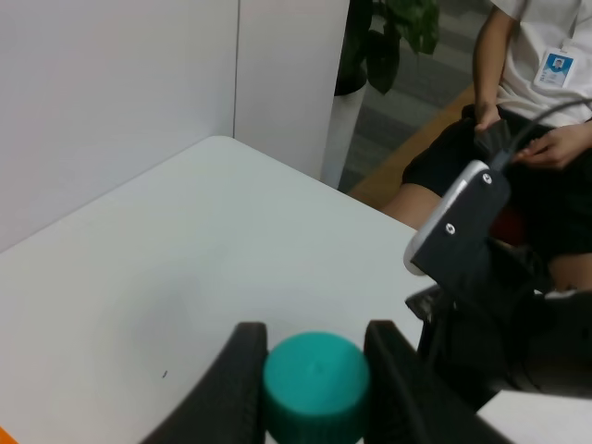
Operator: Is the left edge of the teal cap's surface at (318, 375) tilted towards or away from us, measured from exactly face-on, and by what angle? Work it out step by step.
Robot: Normal (right, down, forward): [0.09, -0.86, -0.50]
Result: 9 degrees towards us
